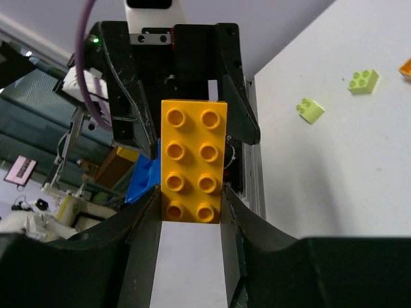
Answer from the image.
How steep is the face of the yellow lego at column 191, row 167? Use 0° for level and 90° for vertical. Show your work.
Normal (right, down, forward): [-0.01, 0.18, -0.98]
Up: [-0.79, -0.43, -0.43]
Result: 70°.
